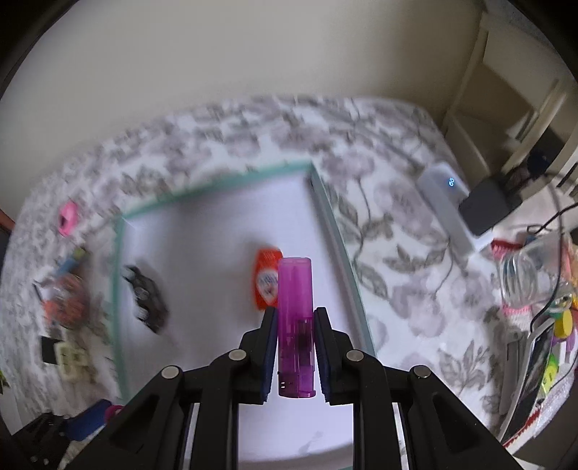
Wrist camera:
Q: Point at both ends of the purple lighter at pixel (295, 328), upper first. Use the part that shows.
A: (292, 257) and (298, 397)
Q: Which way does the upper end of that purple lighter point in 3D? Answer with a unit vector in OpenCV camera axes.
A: x=-0.03, y=-0.90, z=0.42
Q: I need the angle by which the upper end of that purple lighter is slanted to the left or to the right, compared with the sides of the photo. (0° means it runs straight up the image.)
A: left by 2 degrees
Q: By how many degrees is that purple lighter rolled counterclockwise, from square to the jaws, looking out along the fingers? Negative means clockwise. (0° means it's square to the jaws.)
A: 3
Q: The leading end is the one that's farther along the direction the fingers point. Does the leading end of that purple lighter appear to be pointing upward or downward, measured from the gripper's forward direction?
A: up
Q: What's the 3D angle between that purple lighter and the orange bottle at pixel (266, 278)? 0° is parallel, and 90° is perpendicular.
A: 4 degrees
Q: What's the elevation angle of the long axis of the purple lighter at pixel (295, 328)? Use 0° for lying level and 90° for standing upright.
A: 1 degree
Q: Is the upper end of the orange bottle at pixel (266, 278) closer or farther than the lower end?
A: farther
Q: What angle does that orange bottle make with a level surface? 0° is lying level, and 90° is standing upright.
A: 1 degree
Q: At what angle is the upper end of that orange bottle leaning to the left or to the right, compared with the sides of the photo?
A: right by 4 degrees
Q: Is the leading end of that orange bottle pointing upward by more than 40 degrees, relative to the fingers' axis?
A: yes
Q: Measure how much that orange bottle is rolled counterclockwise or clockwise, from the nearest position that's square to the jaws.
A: CW by 2 degrees
